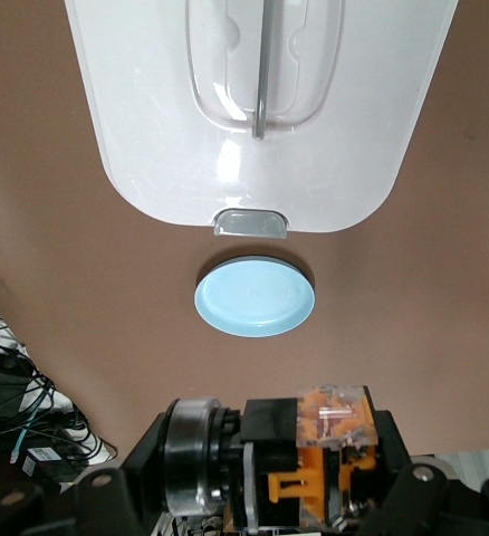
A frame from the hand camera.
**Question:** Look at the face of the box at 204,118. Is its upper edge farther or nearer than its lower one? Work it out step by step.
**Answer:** Normal (right, down, forward): x=-0.03, y=0.71, z=-0.70
Result: nearer

